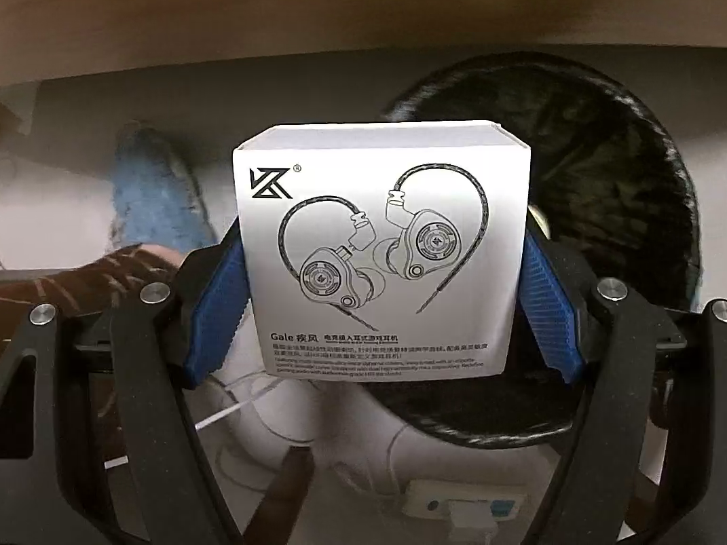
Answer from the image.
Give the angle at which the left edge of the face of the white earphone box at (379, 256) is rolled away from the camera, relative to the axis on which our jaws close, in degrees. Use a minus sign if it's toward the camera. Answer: 2
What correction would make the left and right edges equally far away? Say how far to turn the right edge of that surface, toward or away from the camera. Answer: turn it away from the camera by 2°
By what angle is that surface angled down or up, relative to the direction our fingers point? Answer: up by 10°
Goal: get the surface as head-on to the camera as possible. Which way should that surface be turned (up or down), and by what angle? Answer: turn it up by 26°
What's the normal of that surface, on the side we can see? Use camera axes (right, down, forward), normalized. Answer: [-0.06, 0.47, -0.88]
